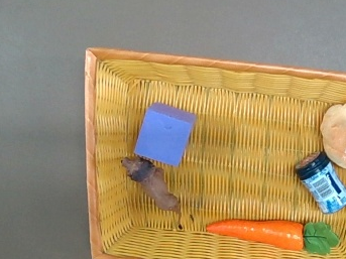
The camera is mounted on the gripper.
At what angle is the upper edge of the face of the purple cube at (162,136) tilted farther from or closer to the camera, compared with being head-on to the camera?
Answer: Closer by 9 degrees.
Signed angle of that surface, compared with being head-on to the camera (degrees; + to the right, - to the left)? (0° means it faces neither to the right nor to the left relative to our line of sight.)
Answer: -12
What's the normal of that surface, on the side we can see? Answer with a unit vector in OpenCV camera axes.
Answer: x=-0.18, y=0.13, z=-0.97
